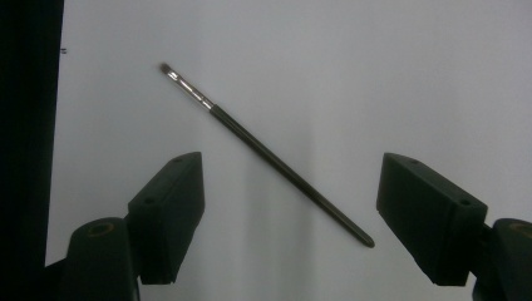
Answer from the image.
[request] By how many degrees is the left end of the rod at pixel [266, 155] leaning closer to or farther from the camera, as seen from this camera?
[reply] closer by 5°
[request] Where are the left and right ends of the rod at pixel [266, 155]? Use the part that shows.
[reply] [161, 65] and [373, 246]
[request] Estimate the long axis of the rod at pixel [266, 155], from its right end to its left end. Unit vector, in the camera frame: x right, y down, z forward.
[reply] x=-0.76, y=-0.65, z=-0.05
